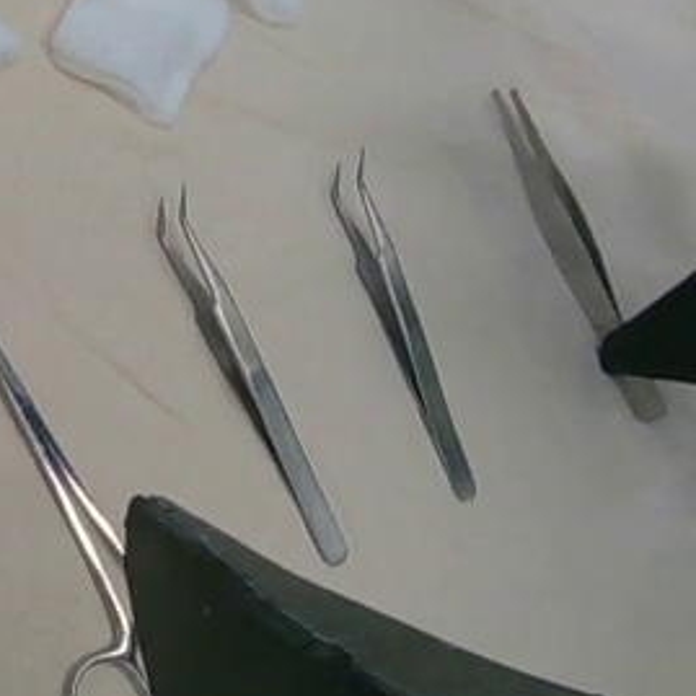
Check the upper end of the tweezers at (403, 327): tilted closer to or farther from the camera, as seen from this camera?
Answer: farther
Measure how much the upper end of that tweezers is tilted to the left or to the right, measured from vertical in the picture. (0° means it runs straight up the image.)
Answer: left by 21 degrees
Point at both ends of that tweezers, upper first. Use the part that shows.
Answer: (340, 161) and (468, 500)
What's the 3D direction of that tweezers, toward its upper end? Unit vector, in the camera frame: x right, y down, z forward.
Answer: x=-0.31, y=-0.94, z=0.15
